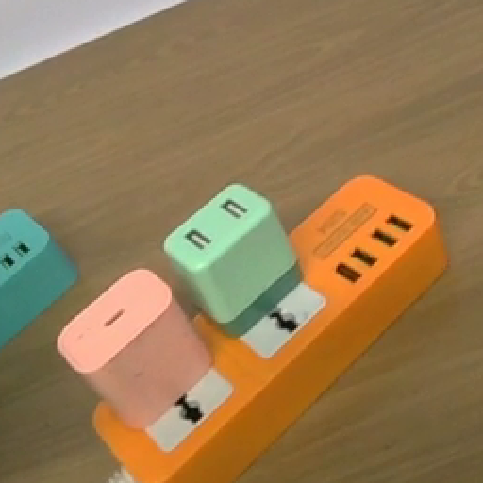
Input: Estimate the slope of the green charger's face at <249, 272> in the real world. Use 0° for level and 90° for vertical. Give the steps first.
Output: Normal (right, down, forward): [0.56, 0.38, -0.73]
Up: [-0.31, -0.65, -0.70]
Result: 85 degrees
